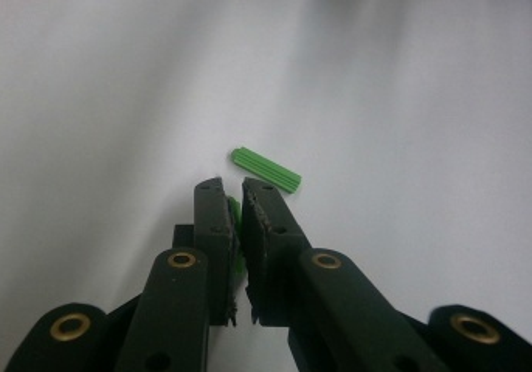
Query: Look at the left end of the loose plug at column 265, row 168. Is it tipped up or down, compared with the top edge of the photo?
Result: up
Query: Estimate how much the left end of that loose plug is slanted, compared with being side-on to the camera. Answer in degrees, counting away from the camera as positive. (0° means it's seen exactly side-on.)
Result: -3
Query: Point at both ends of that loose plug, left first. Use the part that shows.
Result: column 231, row 151 and column 299, row 186
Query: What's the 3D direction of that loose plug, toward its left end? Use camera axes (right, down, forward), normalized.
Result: (-0.88, -0.47, -0.08)
